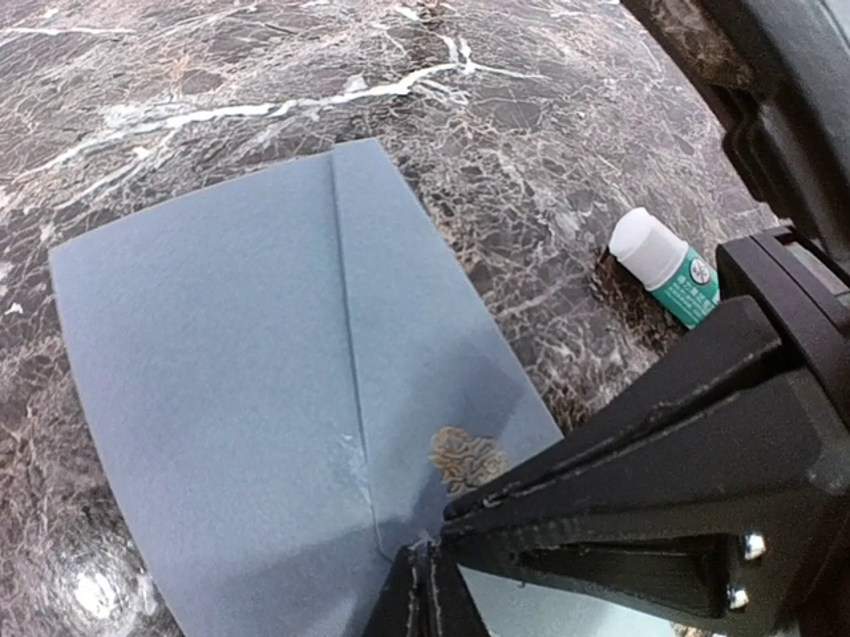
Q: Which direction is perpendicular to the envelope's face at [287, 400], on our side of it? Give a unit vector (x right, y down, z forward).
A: [0.28, -0.40, -0.87]
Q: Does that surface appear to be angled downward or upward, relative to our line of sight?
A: up
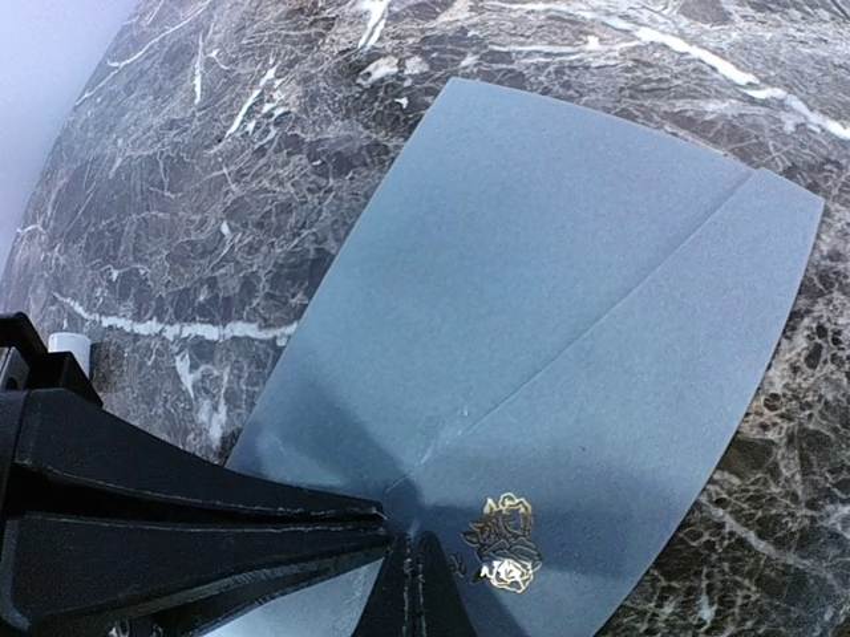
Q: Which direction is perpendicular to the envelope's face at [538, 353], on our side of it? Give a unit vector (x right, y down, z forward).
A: [-0.43, -0.24, -0.87]
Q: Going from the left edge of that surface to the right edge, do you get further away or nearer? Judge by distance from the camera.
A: nearer
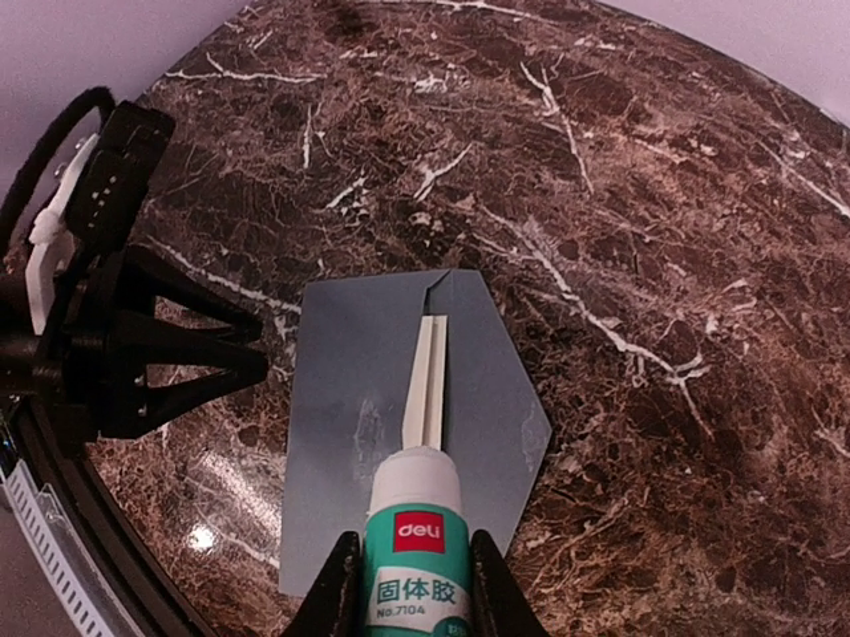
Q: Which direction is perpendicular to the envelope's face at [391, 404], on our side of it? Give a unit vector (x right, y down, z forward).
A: [-0.18, -0.39, -0.90]
